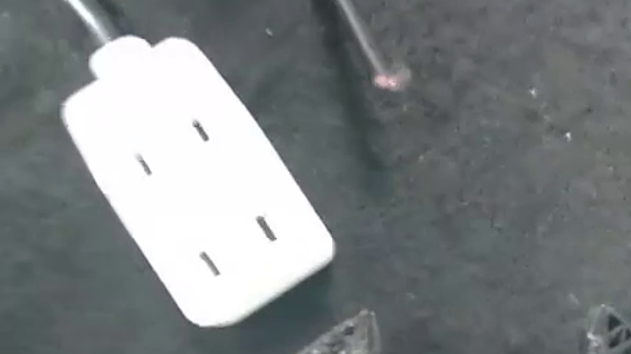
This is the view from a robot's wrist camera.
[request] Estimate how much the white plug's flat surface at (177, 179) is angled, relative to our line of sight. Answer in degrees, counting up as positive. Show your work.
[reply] Normal (right, down, forward): [-0.04, -0.19, -0.98]
Result: 11
